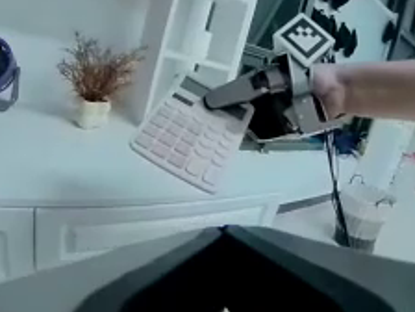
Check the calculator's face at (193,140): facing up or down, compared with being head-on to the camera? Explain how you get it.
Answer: Normal (right, down, forward): x=0.27, y=-0.46, z=-0.85
Result: up
